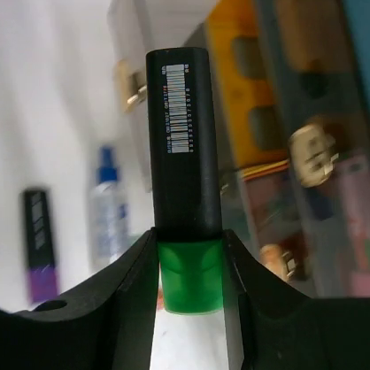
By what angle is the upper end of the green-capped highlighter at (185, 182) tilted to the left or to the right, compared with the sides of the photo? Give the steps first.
Ends: upper (174, 48); lower (196, 314)
Result: 5° to the left
